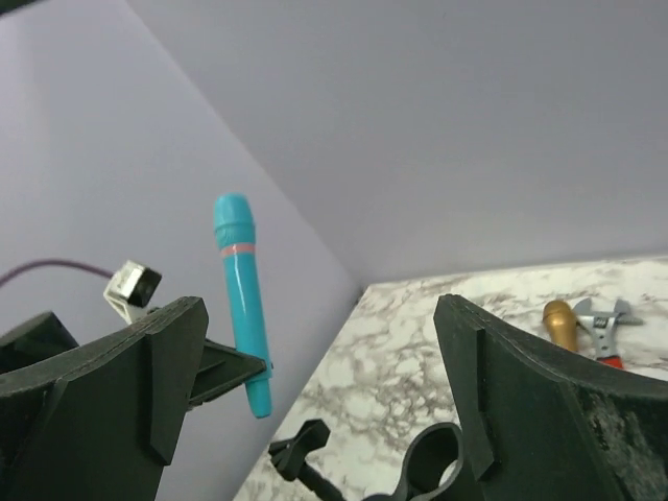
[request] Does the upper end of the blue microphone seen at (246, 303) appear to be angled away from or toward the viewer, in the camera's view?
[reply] Away.
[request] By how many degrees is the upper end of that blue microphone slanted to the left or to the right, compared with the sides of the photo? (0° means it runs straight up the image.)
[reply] 9° left.
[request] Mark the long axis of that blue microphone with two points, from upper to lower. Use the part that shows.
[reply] (229, 193) and (264, 417)
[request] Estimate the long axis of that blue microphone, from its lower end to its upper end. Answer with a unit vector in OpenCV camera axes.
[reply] x=-0.20, y=-0.95, z=0.24
